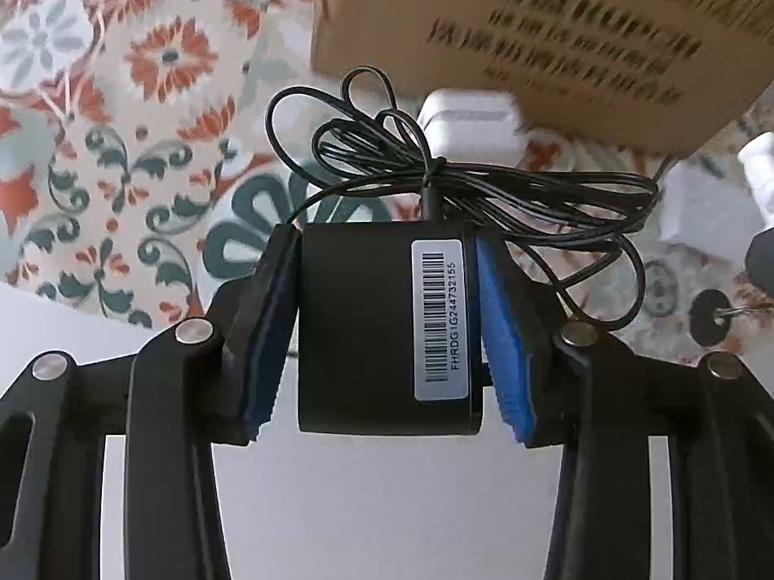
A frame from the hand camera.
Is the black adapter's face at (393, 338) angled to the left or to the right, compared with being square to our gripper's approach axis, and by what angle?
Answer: 4 degrees left
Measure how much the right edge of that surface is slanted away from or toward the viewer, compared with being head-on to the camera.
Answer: 1 degree toward
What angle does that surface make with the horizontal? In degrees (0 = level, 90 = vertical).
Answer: 12 degrees
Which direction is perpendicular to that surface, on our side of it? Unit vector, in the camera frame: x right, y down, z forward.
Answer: (-0.03, -0.12, -0.99)
